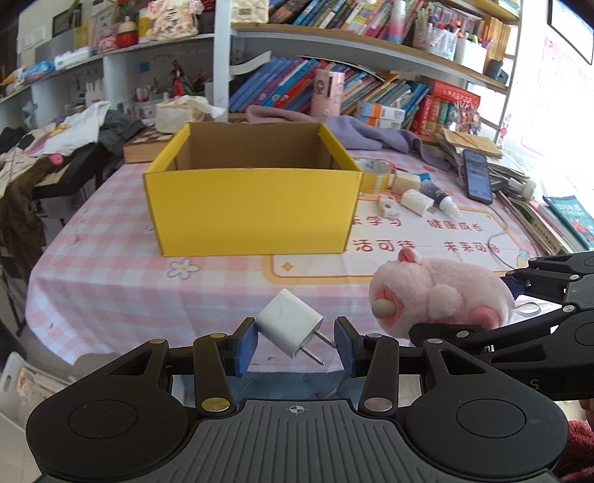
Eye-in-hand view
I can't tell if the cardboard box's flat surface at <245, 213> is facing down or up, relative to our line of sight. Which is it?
down
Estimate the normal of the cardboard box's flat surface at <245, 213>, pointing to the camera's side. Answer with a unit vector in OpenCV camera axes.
[0.12, 0.64, -0.76]
